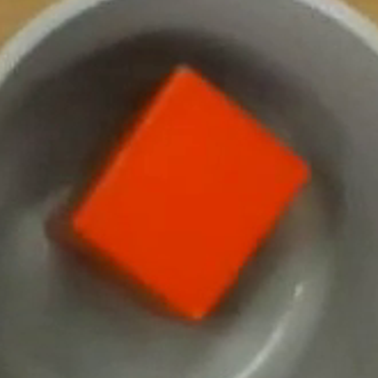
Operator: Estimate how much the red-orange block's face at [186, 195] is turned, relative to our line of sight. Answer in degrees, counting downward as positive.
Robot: -1
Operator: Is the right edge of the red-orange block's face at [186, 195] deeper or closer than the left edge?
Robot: deeper
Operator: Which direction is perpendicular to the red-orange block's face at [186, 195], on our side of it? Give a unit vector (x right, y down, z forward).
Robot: x=0.22, y=-0.03, z=-0.98
